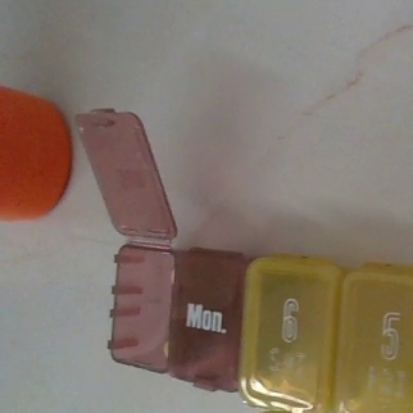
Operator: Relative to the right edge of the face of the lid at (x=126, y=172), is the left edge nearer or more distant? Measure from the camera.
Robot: more distant
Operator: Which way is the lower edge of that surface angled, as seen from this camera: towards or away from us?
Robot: away
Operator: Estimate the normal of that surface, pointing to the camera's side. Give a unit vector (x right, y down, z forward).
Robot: (-0.67, 0.36, -0.65)
